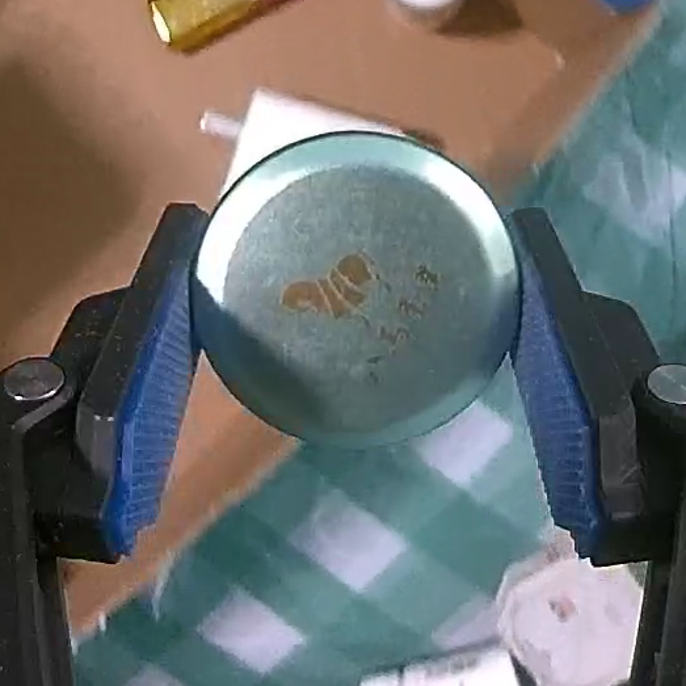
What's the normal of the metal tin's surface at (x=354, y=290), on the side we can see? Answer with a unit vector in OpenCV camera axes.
(-0.08, 0.32, -0.94)
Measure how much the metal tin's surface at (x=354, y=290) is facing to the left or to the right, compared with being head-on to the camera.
4° left
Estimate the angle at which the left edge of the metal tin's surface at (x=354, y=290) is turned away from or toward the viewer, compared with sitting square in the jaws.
4° away
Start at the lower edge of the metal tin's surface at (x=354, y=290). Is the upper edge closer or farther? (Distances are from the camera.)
closer
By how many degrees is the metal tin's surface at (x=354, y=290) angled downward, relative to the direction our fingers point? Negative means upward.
-18
